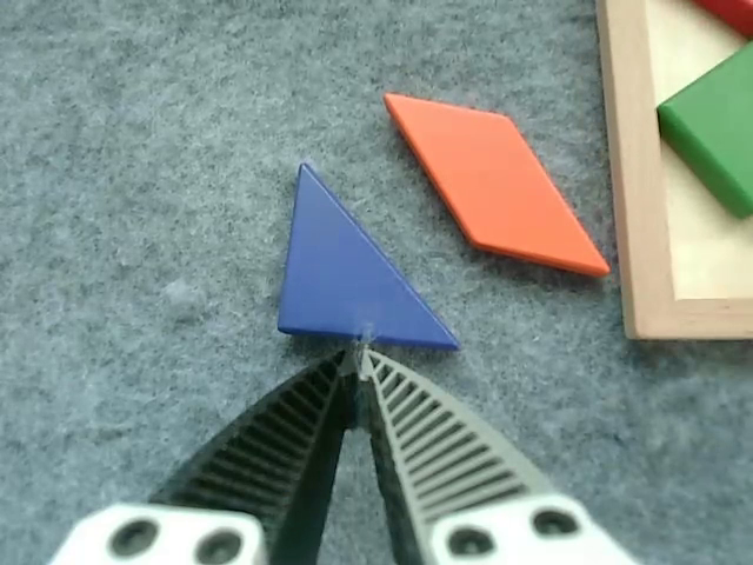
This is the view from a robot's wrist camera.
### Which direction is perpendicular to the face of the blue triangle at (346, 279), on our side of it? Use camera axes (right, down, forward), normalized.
x=-0.10, y=-0.17, z=-0.98

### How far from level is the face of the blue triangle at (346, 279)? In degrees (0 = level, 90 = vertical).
1 deg.

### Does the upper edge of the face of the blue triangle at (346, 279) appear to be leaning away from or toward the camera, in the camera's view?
Away.

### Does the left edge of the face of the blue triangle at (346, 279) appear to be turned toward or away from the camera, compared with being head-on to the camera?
Away.

